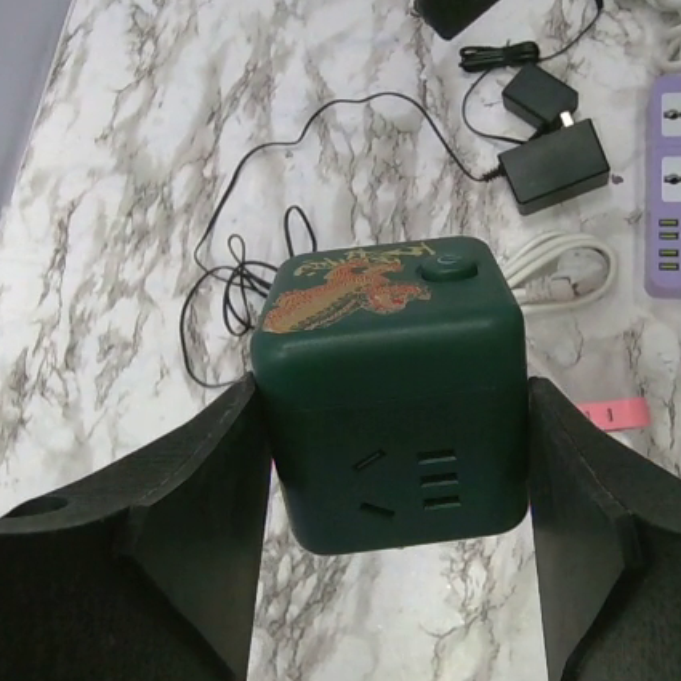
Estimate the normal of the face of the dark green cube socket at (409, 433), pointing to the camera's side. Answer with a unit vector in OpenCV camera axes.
x=-0.05, y=0.44, z=-0.90
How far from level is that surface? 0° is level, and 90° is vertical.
40 deg
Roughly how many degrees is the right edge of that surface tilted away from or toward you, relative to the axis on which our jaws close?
4 deg away
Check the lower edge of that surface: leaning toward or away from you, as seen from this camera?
away
